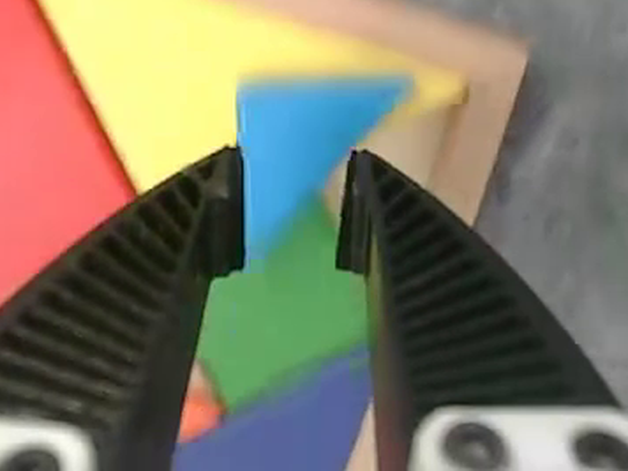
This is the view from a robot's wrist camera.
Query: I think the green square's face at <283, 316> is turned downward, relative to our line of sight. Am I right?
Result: Yep.
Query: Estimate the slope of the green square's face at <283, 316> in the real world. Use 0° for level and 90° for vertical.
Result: 0°.
